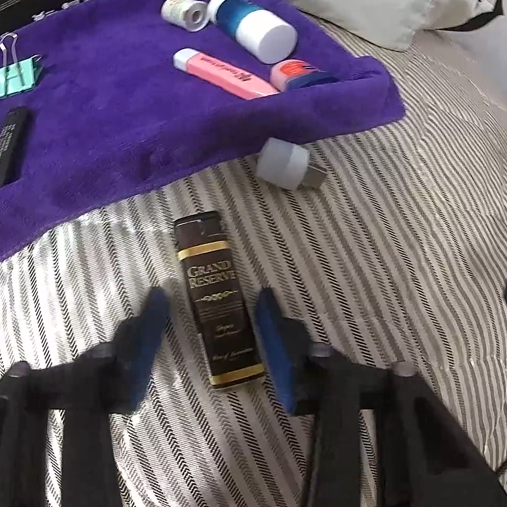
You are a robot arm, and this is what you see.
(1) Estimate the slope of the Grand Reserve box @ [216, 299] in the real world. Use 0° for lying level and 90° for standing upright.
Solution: 2°.
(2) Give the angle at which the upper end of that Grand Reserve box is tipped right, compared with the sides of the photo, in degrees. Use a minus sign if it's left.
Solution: -14
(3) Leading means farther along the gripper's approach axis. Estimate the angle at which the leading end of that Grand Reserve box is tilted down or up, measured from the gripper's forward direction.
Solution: Up by 52°.
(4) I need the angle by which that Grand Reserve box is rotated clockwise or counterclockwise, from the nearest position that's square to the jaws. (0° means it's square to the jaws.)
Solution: Counterclockwise by 17°.
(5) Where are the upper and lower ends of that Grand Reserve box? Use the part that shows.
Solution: [195, 213] and [238, 384]
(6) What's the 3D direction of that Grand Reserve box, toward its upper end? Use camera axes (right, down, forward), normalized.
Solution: (-0.28, -0.93, 0.24)
